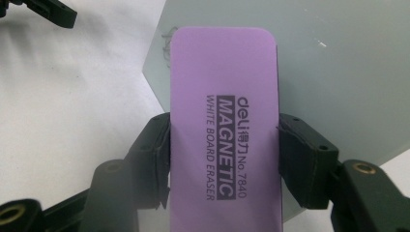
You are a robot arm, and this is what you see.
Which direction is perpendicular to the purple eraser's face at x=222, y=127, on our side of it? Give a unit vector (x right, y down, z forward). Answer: x=-0.02, y=-0.04, z=-1.00
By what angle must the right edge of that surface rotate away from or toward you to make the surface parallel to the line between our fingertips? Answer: turn it 2 degrees away from me
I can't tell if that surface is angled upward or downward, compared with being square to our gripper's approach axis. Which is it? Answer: up
